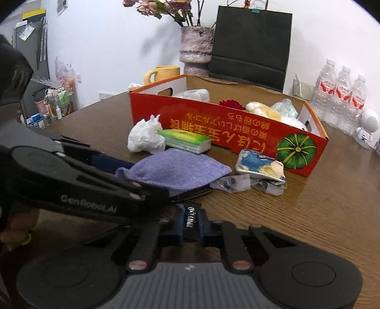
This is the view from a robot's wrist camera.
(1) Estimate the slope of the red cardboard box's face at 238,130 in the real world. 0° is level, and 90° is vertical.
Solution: 87°
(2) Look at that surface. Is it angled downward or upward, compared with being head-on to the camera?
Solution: downward
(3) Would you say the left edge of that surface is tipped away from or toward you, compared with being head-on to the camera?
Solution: away from me
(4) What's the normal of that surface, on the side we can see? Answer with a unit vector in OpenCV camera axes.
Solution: [-0.43, 0.53, -0.73]
